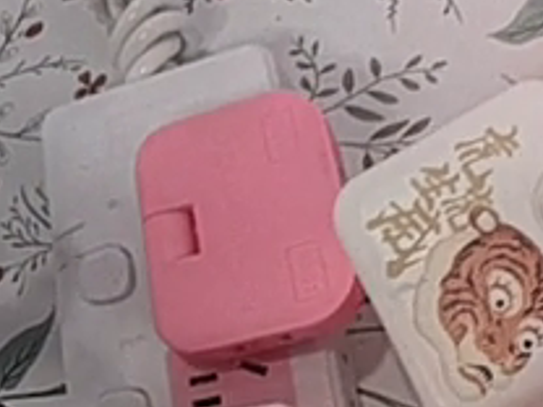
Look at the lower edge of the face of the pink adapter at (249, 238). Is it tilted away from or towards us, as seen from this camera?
towards us
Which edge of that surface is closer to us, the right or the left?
the right edge
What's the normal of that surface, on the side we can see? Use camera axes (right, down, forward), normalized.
(-0.32, -0.32, -0.89)
